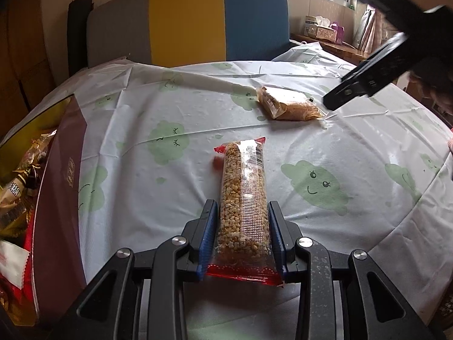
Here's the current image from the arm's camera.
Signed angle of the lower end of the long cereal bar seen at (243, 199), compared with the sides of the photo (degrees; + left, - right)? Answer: 0
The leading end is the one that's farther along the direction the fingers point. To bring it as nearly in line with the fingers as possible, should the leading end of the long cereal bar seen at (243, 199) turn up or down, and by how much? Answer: Turn it 27 deg down
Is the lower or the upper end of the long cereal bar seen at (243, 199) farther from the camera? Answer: Upper
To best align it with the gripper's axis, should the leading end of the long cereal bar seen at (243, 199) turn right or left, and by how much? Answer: Turn it 1 deg left
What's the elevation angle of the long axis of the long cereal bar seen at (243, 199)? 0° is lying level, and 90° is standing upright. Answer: 1 deg
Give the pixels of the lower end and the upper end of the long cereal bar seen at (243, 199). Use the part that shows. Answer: (243, 258) and (243, 140)
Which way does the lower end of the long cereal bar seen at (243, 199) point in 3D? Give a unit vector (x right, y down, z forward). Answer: x=-0.06, y=0.73, z=-0.69
